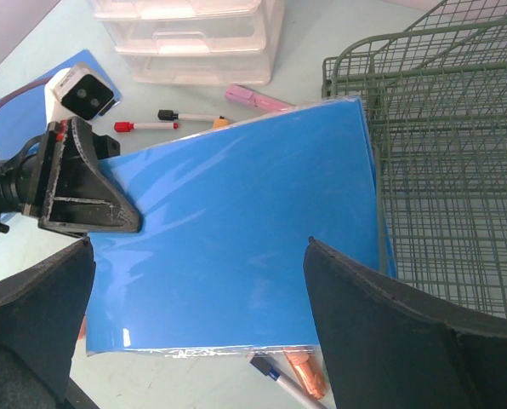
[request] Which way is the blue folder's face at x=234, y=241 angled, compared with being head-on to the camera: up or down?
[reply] Up.
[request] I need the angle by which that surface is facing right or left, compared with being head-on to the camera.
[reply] 19 degrees left.
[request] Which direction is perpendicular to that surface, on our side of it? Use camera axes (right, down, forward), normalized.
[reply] [-0.27, -0.25, -0.93]
